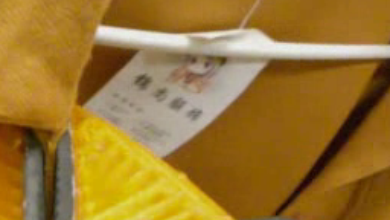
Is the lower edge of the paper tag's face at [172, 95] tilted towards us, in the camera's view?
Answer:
Nope.
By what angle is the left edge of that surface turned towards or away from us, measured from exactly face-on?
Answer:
Towards us by 11 degrees.
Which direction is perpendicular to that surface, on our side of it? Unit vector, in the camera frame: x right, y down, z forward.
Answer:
(0.21, 0.46, -0.86)
